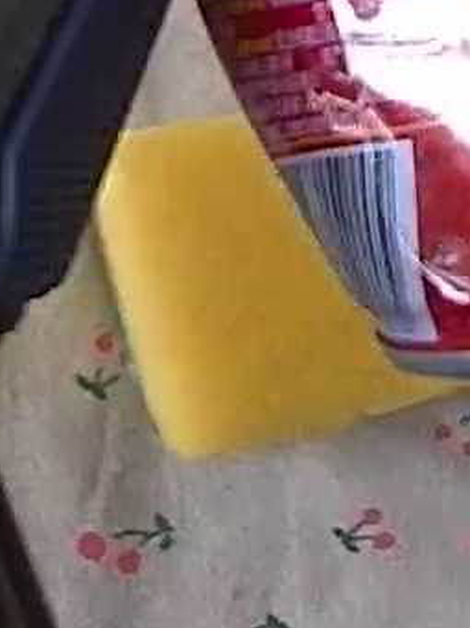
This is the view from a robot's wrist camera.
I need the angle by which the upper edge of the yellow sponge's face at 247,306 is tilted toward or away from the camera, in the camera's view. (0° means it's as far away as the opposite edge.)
toward by 6 deg
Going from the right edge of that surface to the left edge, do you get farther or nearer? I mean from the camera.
nearer
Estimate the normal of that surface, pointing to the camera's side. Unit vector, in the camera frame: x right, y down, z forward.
x=0.23, y=0.11, z=-0.97
